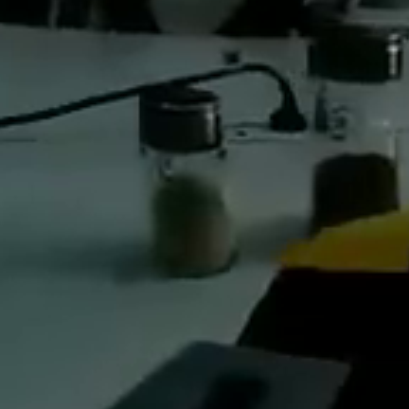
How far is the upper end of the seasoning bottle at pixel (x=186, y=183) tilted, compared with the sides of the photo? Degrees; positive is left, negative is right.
8

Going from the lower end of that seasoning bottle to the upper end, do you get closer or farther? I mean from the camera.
closer

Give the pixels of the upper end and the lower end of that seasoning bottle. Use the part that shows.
(x=177, y=89) and (x=203, y=276)

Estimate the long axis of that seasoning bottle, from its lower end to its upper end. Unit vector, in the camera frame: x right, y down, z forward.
[-0.09, -0.92, -0.38]

